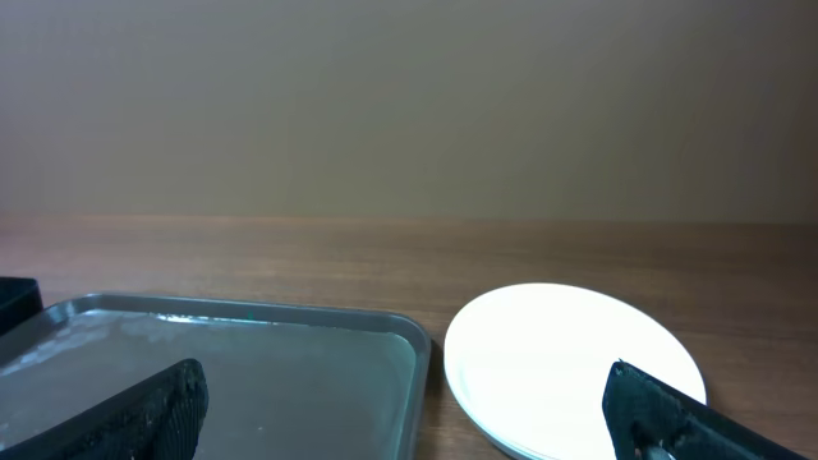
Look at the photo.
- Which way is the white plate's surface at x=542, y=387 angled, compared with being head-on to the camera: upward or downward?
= Up.
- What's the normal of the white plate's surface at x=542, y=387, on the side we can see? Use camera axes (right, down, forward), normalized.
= (-0.03, -0.90, -0.44)
